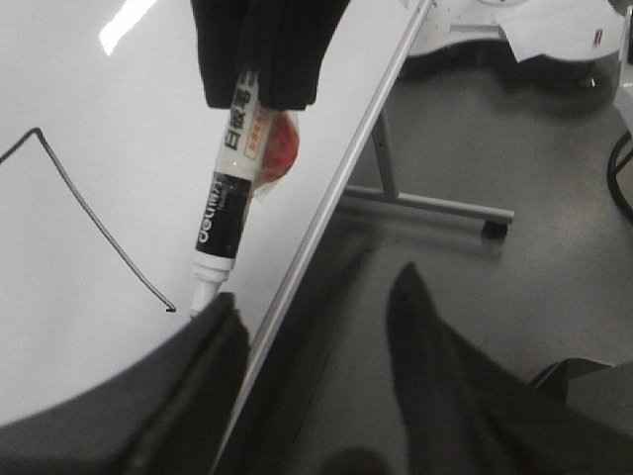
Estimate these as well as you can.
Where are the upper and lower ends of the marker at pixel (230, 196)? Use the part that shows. (260, 75) and (198, 318)
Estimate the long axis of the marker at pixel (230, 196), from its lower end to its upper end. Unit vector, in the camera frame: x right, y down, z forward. x=0.26, y=-0.96, z=-0.10
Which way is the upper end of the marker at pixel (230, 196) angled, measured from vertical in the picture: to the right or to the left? to the right
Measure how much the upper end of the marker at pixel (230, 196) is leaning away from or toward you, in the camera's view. 4° toward me
